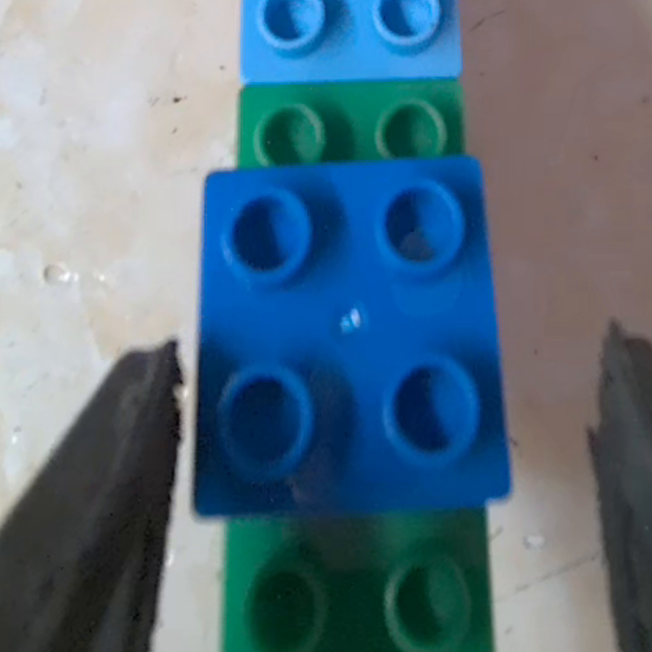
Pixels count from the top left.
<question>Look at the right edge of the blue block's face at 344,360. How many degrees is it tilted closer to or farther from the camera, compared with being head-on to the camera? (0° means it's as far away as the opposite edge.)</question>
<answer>closer to the camera by 2°</answer>
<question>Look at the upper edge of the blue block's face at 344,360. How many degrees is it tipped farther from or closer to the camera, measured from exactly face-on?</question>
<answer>closer to the camera by 3°</answer>
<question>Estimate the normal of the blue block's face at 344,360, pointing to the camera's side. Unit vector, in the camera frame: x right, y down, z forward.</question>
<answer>(-0.05, 0.03, -1.00)</answer>
